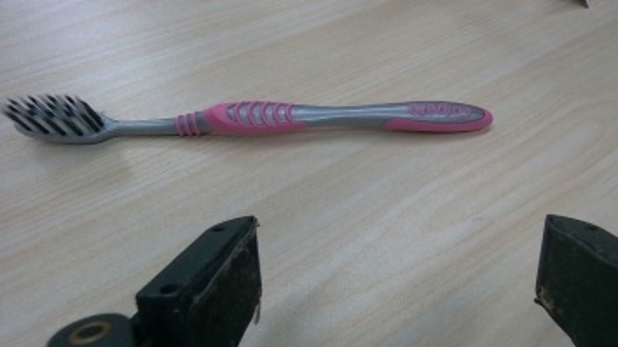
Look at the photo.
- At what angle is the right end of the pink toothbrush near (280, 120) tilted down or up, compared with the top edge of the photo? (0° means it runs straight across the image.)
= 2° up.
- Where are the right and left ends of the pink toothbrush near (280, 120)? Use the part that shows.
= (491, 113) and (8, 129)
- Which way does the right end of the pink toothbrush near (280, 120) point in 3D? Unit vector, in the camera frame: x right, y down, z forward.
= x=1.00, y=-0.05, z=-0.07
